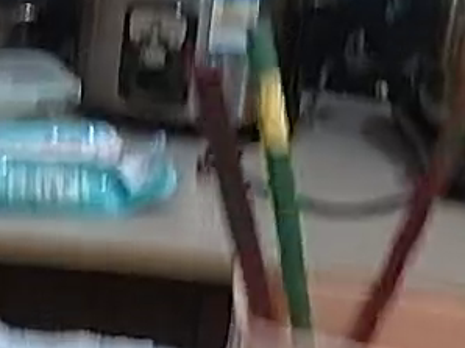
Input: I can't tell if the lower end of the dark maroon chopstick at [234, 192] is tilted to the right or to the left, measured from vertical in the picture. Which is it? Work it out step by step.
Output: Ends: lower [264, 324]; upper [202, 61]
Result: right
